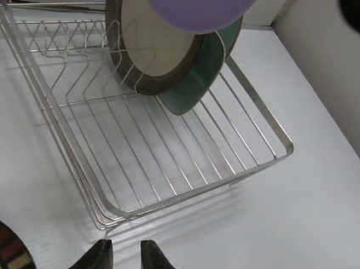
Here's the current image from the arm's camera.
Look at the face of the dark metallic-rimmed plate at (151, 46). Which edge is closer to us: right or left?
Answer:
Right
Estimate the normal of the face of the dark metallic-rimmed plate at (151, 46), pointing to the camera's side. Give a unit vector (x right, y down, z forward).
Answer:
(-0.67, 0.22, -0.71)
